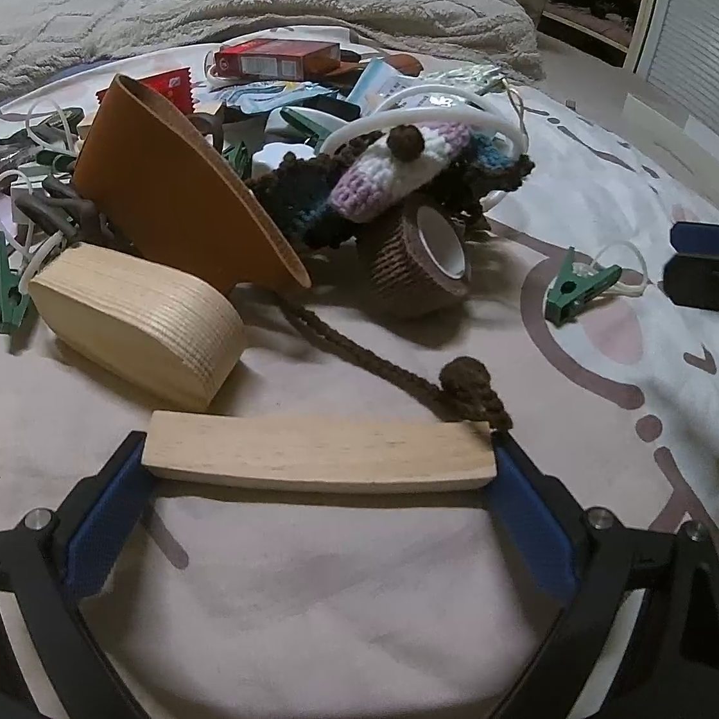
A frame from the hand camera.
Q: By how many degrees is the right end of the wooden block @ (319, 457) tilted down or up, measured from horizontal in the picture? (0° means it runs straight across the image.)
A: 4 deg down
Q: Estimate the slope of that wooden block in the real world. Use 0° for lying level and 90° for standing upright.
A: 2 deg
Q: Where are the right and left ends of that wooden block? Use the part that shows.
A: (495, 458) and (145, 437)
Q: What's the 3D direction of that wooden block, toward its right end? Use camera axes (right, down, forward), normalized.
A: x=1.00, y=0.05, z=0.06
